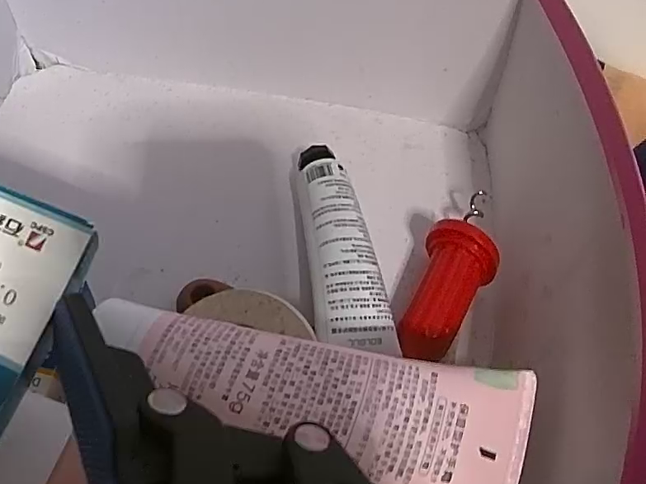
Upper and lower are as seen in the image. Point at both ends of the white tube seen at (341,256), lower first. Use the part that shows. (360,368) and (311,146)
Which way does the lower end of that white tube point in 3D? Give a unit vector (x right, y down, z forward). x=0.21, y=0.82, z=-0.54
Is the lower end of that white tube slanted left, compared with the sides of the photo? no
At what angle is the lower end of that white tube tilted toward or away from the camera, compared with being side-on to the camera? 32 deg toward the camera
